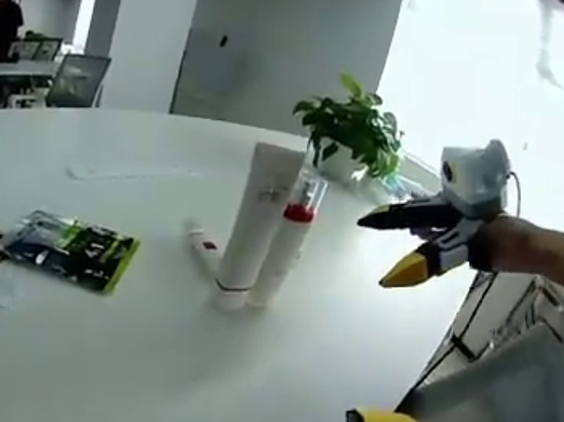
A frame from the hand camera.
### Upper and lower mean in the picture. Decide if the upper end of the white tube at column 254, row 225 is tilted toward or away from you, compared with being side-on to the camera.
Toward.

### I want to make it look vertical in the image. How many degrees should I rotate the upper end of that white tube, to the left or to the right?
Turn it left by 19°.

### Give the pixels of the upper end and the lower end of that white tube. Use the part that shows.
column 281, row 143 and column 224, row 306

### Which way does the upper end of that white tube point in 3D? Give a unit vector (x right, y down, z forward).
[0.34, -0.88, -0.33]

